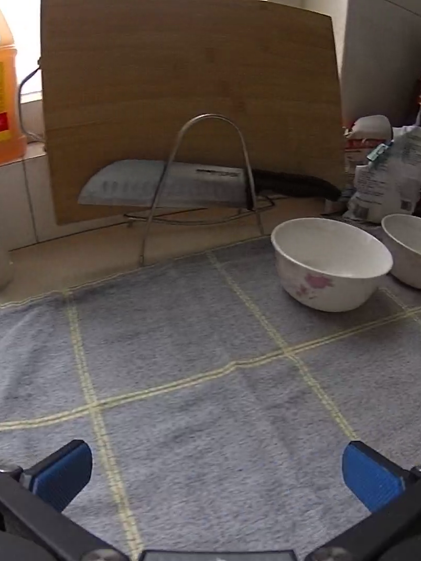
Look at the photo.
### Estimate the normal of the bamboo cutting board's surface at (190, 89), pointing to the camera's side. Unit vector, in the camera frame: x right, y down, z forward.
(0.40, 0.21, -0.89)

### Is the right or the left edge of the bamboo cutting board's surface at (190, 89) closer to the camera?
Left

